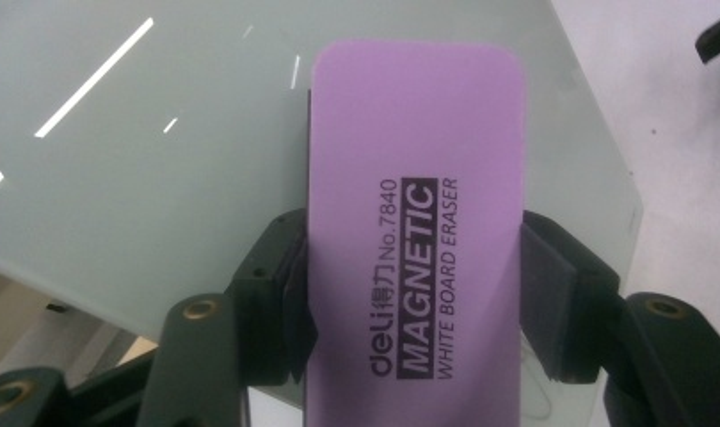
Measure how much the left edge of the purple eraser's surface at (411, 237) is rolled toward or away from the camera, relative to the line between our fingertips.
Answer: 3° toward
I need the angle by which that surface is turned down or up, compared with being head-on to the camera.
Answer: 0°
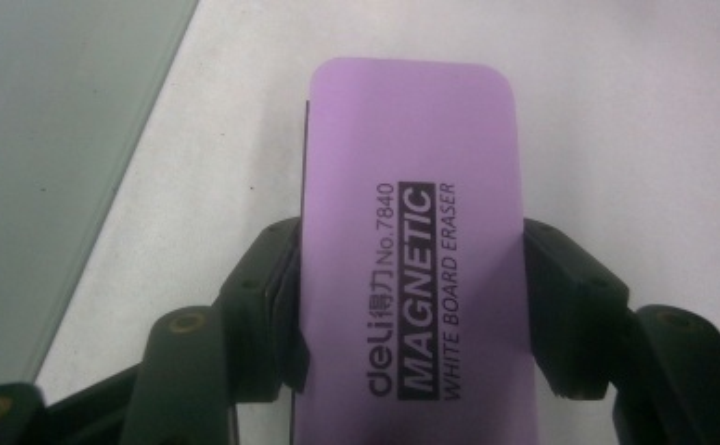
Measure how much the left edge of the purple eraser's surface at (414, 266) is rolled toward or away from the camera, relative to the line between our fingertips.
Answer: 6° toward
